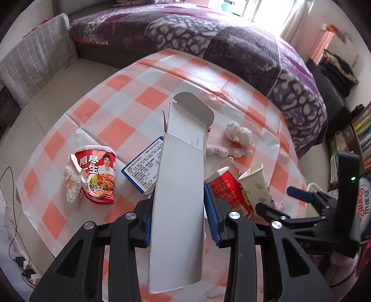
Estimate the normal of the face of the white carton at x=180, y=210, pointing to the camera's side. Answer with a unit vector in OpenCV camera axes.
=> x=0.48, y=-0.51, z=-0.71
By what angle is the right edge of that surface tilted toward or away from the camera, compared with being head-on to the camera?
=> Away by 28°
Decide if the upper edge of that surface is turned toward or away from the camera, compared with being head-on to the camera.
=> Away
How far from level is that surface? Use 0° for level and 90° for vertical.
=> 23°
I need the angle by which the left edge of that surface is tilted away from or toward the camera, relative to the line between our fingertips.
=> Toward by 27°
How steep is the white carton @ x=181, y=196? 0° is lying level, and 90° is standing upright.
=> 13°
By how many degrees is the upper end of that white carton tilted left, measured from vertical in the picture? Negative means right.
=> -6
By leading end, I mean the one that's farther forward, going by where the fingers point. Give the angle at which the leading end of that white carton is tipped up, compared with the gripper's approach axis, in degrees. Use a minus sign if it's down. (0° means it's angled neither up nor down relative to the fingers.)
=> 37
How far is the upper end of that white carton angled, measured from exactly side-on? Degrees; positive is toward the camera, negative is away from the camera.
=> -36
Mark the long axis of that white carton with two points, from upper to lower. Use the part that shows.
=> x=192, y=92 and x=169, y=296
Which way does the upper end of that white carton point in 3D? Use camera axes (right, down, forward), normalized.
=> x=0.09, y=-0.78, z=0.62
